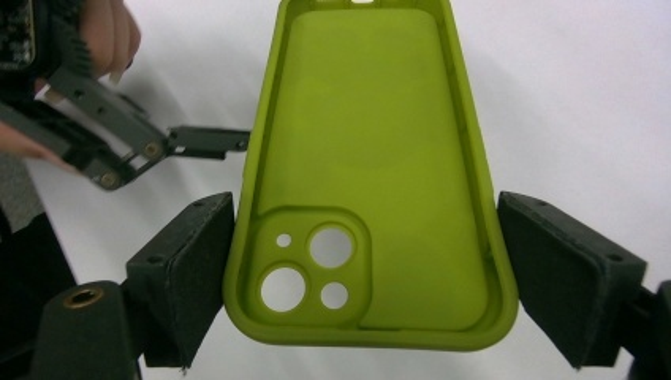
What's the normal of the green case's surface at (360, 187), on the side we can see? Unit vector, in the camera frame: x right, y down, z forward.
x=-0.01, y=-0.46, z=-0.89

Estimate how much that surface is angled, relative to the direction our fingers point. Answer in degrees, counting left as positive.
2

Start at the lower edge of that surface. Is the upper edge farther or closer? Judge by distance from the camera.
Farther.

